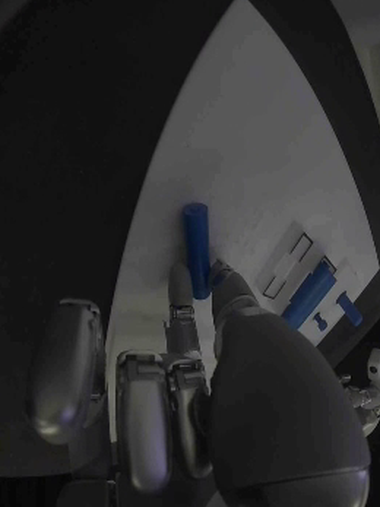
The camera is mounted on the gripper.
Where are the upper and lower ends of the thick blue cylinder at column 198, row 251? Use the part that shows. column 194, row 203 and column 202, row 299
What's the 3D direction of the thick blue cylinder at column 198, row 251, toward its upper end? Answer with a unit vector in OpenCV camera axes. [-0.11, -0.78, -0.61]
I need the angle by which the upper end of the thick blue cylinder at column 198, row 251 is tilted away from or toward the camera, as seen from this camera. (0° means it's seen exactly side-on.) 39 degrees toward
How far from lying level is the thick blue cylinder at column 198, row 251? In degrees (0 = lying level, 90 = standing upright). 3 degrees
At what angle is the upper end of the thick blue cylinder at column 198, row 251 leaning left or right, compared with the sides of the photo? 4 degrees left
